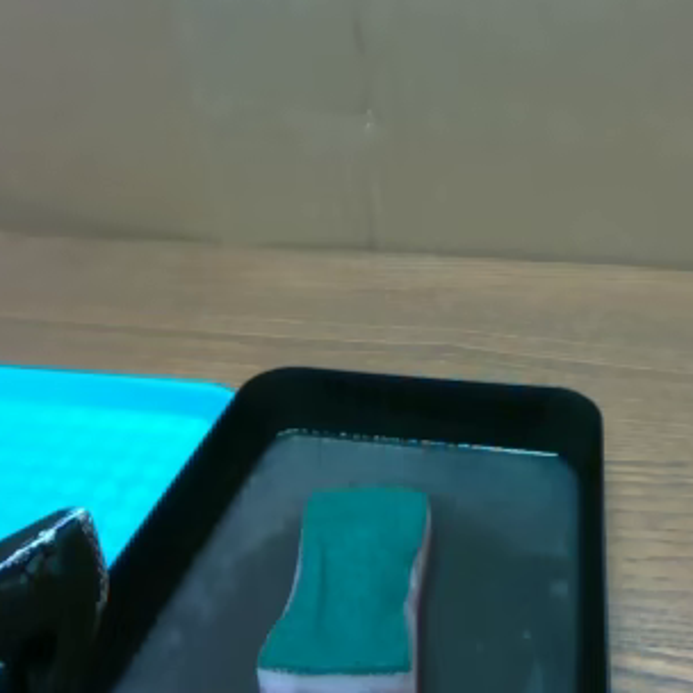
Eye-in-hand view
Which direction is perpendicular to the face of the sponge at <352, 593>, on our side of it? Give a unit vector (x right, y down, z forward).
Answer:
x=-0.11, y=-0.86, z=-0.49
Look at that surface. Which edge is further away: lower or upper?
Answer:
the upper edge
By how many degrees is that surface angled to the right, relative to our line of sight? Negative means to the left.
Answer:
-9
